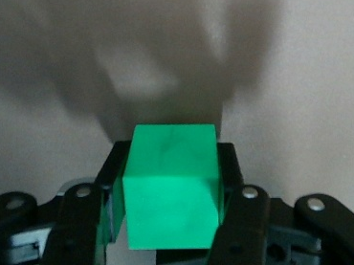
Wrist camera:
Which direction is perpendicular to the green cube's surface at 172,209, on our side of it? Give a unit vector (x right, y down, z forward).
[-0.01, 0.48, -0.88]
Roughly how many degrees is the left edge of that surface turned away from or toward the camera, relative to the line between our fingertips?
2° toward
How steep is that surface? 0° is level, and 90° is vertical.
5°
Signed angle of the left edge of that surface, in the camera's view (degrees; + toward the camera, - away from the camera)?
-1
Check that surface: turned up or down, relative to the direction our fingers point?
Down
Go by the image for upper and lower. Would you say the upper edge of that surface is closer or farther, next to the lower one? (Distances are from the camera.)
Closer
